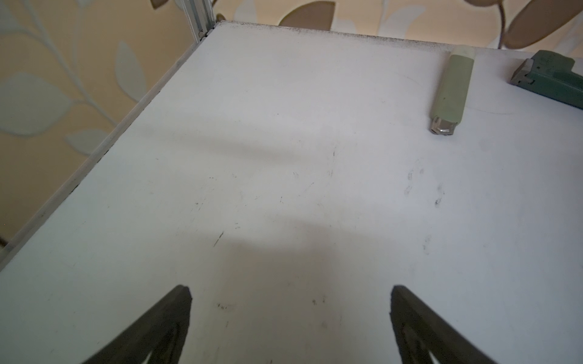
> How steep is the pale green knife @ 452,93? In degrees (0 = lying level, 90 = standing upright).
3 degrees
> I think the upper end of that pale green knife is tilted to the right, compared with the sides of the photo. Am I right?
yes
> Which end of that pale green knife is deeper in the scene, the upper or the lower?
upper
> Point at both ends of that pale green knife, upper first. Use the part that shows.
464,45 and 441,134
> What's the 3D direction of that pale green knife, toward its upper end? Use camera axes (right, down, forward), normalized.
(0.50, -0.76, 0.42)
